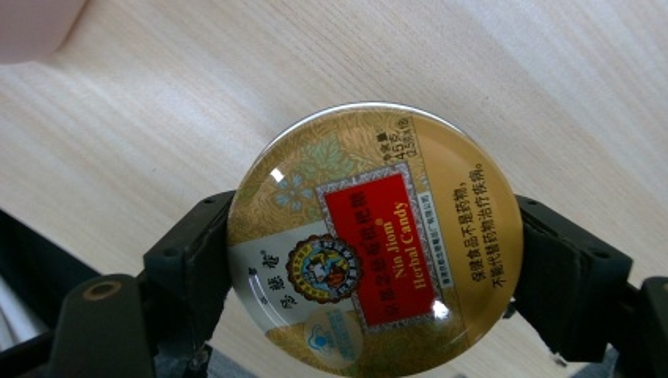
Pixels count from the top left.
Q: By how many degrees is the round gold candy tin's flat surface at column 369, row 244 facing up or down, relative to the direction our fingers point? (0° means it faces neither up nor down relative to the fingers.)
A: 6° up.
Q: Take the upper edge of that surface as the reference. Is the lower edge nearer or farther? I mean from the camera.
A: Farther.
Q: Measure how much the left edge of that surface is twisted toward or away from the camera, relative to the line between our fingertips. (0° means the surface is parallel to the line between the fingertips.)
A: 3° away from the camera.
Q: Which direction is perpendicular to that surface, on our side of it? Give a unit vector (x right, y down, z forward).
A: [-0.05, 0.20, -0.98]
